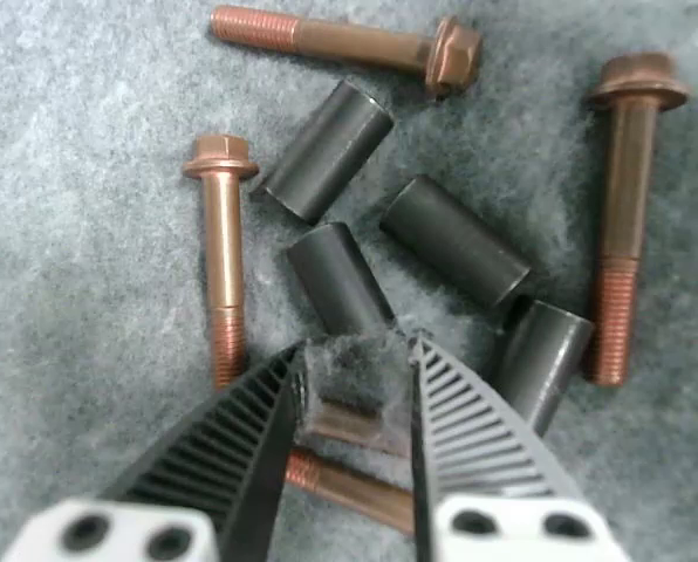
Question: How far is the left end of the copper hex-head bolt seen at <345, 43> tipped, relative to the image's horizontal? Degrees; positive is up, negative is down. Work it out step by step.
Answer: Ends: left <211, 20>; right <478, 65>
Result: 10

